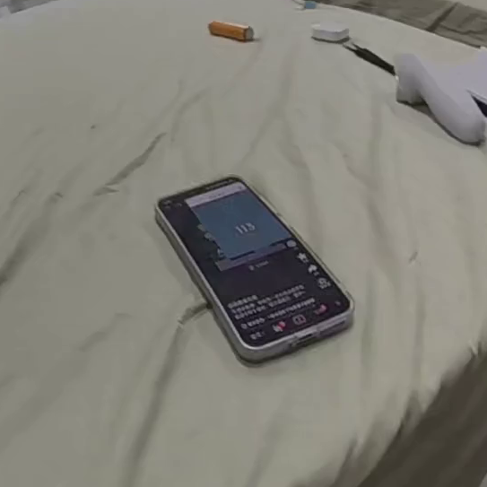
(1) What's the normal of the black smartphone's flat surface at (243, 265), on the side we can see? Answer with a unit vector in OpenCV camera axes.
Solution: (0.02, -0.79, -0.61)
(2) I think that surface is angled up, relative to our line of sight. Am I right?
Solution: yes
